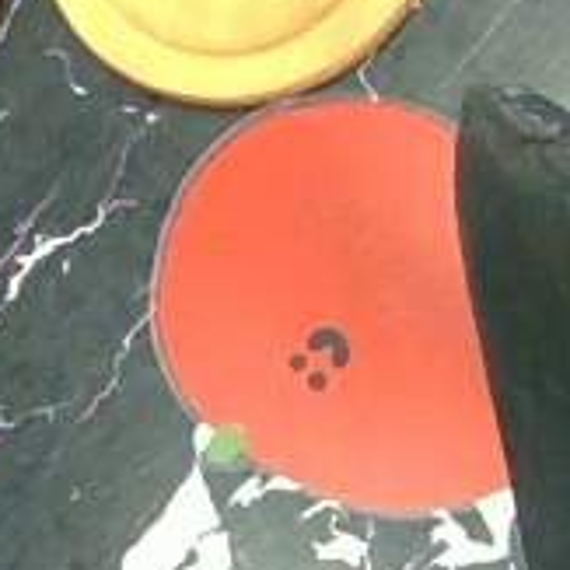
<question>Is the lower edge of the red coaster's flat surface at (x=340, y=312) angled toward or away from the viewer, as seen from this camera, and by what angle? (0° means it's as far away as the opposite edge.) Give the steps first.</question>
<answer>Normal (right, down, forward): (-0.21, -0.05, -0.98)
Result: 2° toward</answer>
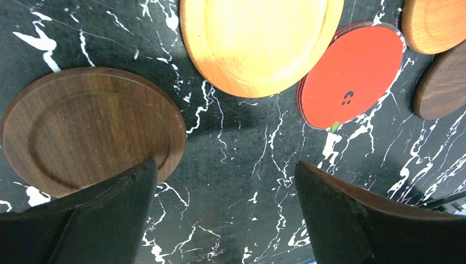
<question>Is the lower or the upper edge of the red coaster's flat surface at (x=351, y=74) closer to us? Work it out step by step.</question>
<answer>Normal (right, down, forward): (0.34, 0.56, -0.76)
Result: upper</answer>
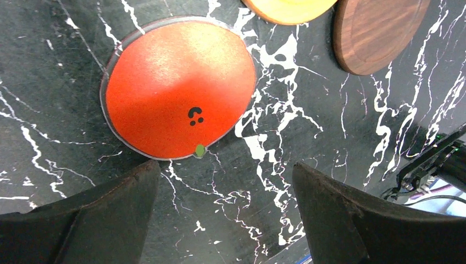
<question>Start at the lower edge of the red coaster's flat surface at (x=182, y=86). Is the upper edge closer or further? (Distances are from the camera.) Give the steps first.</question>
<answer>Normal (right, down, forward): (0.42, 0.48, -0.77)
Result: closer</answer>
